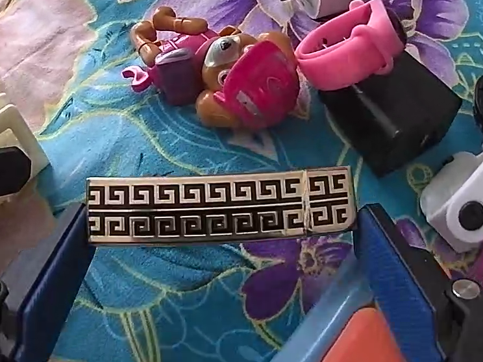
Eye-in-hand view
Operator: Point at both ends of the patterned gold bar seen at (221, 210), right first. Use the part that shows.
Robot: (355, 195) and (87, 216)
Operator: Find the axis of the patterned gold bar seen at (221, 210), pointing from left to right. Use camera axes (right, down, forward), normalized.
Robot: [0.99, -0.08, 0.07]
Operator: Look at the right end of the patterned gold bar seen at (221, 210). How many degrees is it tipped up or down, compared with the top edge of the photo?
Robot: 4° up
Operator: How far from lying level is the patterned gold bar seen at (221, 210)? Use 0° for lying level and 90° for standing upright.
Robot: 2°
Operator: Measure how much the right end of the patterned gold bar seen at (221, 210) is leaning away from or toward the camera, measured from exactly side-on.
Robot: 1° away
